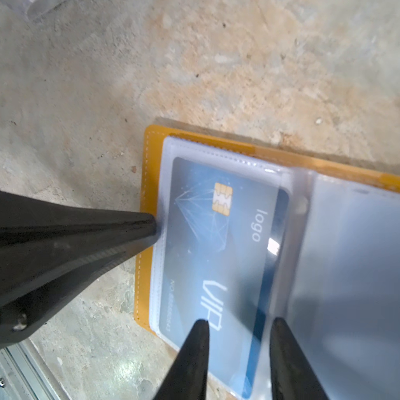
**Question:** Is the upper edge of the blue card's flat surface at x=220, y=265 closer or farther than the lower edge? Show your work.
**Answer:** Normal (right, down, forward): [-0.63, 0.17, -0.75]
Result: Closer.

